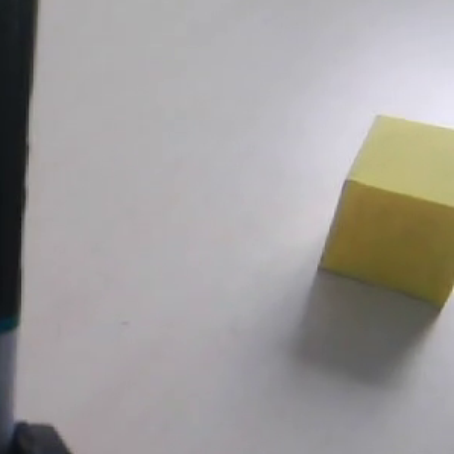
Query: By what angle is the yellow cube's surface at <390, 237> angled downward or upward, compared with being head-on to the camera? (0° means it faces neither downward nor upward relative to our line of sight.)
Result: downward by 33 degrees
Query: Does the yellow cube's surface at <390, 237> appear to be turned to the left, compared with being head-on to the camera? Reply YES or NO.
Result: YES
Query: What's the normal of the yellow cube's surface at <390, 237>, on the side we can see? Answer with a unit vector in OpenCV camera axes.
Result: (-0.35, 0.53, -0.77)
